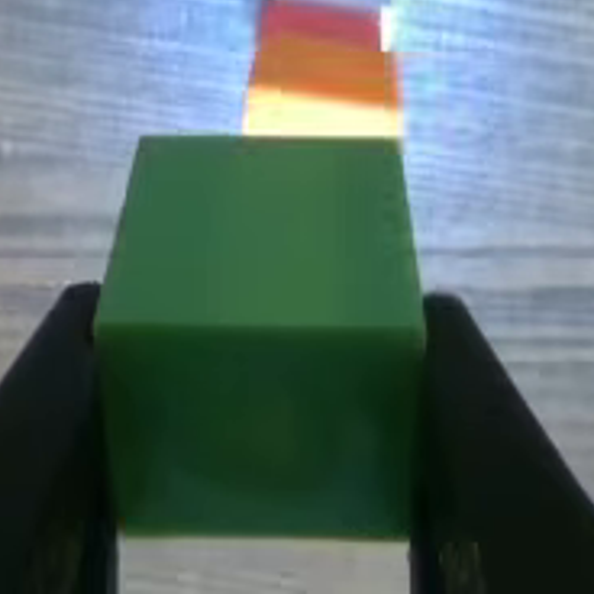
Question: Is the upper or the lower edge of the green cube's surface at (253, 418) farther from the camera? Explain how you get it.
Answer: Normal (right, down, forward): x=-0.04, y=0.58, z=-0.81
Result: The lower edge

